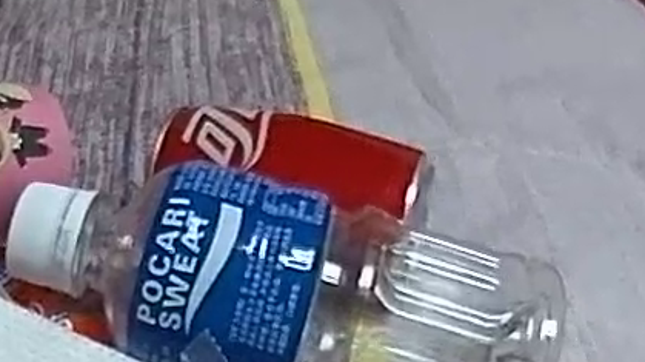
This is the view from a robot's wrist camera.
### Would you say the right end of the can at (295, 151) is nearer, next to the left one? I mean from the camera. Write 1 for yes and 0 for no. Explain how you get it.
Ends: right (428, 188); left (161, 120)
Axis, left to right (right, down, forward): (0.94, 0.25, -0.21)
Result: 1

